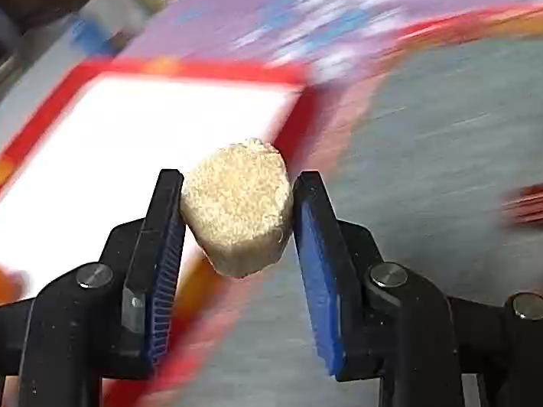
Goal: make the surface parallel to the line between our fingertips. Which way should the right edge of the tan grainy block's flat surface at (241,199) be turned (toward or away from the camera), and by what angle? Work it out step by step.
Normal (right, down, forward): [-0.17, -0.35, -0.92]
Line between the fingertips: [1.00, -0.01, 0.09]
Result: turn it away from the camera by 14 deg
